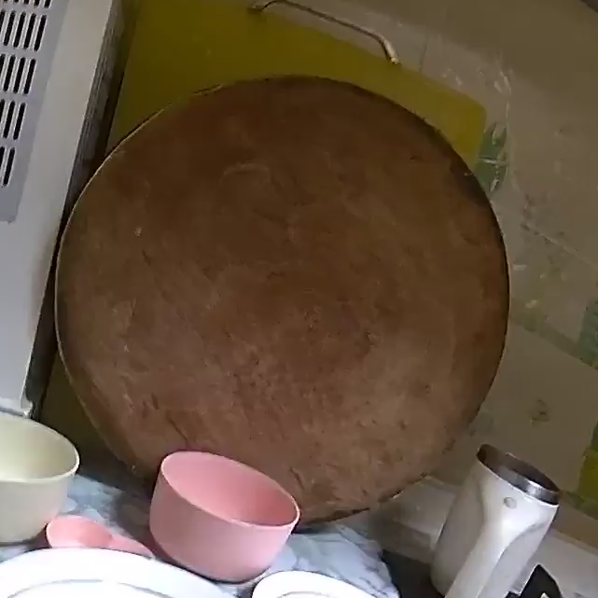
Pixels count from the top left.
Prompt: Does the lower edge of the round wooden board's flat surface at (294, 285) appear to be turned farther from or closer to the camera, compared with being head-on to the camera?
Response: farther from the camera

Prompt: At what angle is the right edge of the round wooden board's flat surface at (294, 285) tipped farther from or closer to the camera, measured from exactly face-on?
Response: farther from the camera by 17°

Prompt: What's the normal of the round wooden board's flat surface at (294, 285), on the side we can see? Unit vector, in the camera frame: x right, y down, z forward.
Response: x=0.28, y=0.24, z=-0.93

